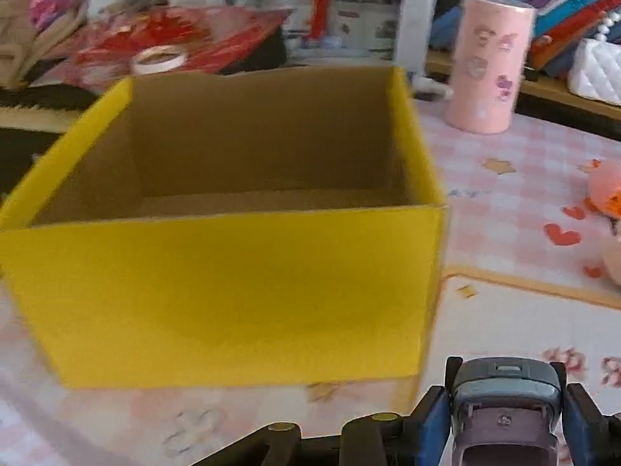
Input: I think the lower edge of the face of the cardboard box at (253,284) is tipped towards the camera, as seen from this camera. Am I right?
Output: no
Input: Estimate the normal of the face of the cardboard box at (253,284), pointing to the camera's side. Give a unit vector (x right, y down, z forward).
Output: [-0.02, 0.60, -0.80]
